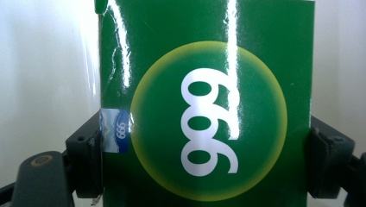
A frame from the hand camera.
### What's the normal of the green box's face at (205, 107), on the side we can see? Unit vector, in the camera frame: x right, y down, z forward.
(0.03, 0.07, -1.00)

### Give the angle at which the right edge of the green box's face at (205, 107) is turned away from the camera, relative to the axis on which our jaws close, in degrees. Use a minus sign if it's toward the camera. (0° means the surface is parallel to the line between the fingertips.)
1

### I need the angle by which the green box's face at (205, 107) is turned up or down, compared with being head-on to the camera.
down by 5°

